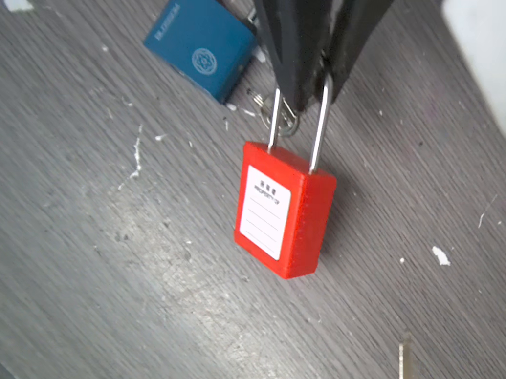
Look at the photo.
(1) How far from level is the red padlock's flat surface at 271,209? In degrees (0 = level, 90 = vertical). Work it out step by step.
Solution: Normal (right, down, forward): x=-0.70, y=-0.02, z=-0.71
Up: x=-0.30, y=-0.18, z=-0.94
Result: 28°
